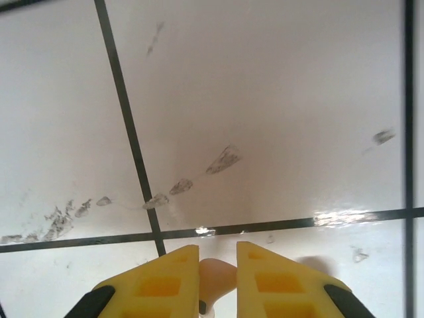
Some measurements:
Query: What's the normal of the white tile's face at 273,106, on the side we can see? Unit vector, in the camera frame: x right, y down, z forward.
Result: (-0.14, 0.24, -0.96)
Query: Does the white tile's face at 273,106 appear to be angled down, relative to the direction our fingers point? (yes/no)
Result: No
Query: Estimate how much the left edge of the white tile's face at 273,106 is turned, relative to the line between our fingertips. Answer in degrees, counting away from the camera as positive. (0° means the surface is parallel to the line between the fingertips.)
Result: 8
